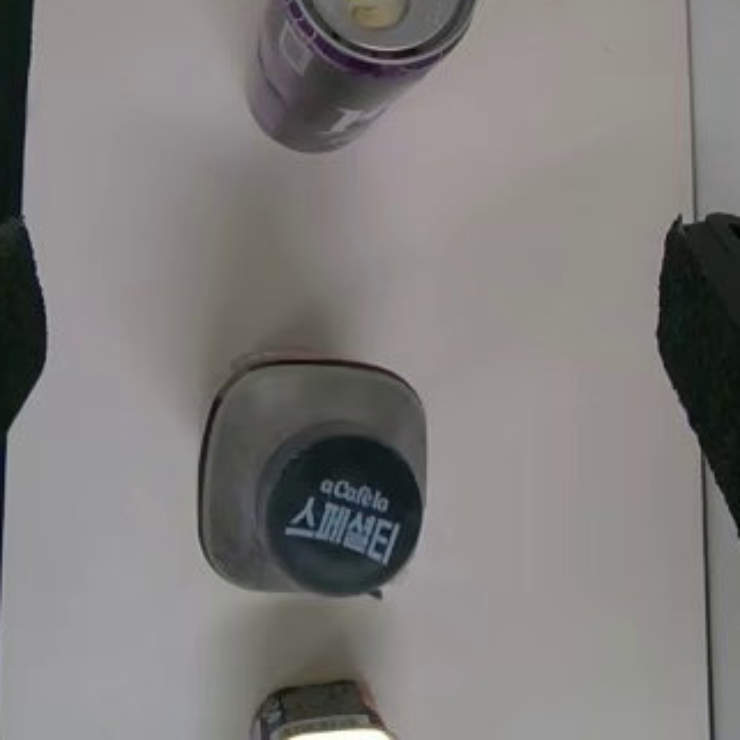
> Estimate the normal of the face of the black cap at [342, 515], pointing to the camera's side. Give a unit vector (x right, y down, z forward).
x=0.19, y=0.08, z=-0.98
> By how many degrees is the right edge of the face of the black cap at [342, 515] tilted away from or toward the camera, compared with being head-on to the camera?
Away by 9°.
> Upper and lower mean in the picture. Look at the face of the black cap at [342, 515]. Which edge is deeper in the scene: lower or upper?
Lower.
